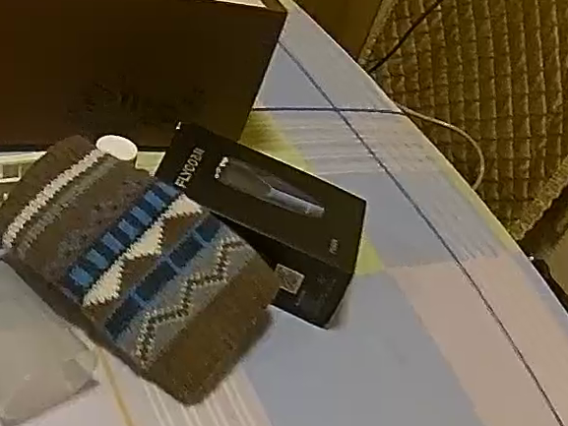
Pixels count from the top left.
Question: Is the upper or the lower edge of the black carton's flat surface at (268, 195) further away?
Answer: The upper edge

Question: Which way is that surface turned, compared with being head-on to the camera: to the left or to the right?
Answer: To the right

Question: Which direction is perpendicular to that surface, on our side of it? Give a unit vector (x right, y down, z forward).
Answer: x=0.35, y=-0.74, z=-0.57

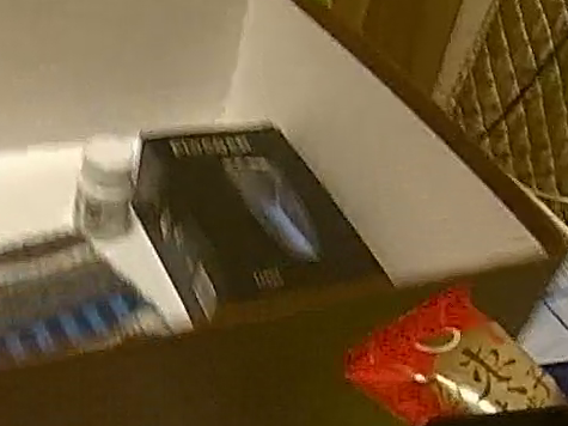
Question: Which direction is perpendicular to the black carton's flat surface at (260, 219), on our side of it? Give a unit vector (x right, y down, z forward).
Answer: x=0.27, y=-0.77, z=-0.58

